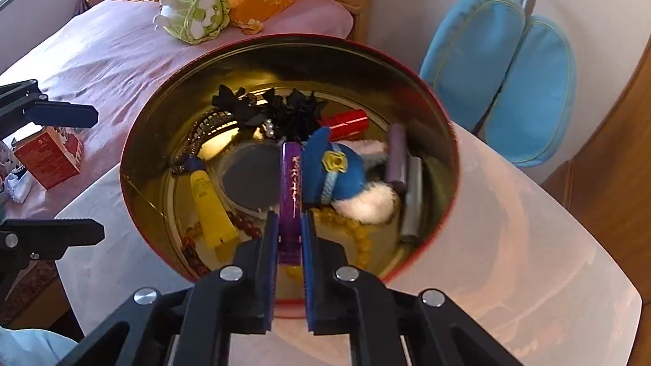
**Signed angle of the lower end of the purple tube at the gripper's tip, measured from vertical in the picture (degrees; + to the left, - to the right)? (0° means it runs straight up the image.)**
2

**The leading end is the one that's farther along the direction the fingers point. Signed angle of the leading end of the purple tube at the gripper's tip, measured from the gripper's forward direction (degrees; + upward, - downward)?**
33

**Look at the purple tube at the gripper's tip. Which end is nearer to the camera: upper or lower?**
The lower end.

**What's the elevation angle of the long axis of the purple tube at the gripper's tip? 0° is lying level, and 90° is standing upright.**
5 degrees.

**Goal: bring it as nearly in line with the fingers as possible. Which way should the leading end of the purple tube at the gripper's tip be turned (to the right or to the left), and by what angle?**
Turn it to the left by 2 degrees.

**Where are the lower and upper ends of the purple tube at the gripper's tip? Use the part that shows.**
(288, 265) and (293, 142)

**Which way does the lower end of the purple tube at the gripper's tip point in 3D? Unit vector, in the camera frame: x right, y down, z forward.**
x=0.04, y=0.81, z=-0.58

